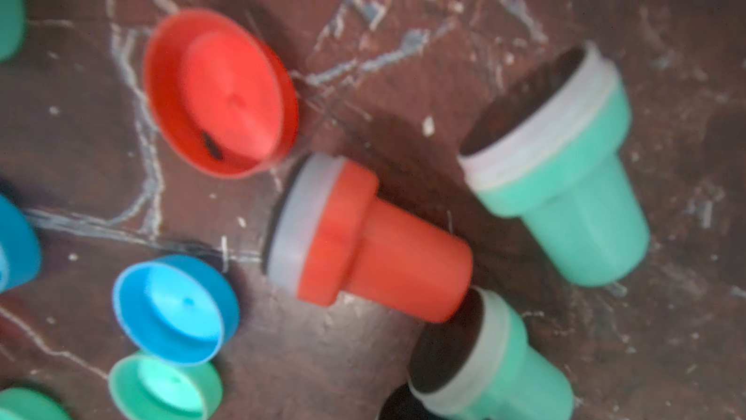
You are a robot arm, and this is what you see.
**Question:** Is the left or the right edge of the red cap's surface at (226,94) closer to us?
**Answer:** the right edge

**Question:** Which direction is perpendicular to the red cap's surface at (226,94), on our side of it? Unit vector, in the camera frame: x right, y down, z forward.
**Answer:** x=-0.30, y=0.25, z=-0.92

